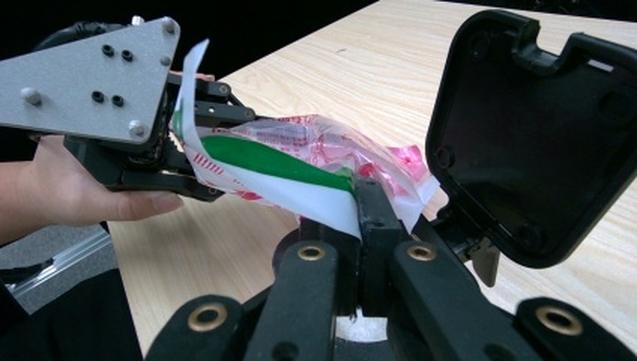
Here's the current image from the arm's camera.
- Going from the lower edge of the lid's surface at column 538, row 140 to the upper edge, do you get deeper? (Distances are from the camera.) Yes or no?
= no
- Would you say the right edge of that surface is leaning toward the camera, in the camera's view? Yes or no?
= yes
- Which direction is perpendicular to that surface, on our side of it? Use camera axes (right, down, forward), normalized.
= (-0.95, 0.20, -0.22)
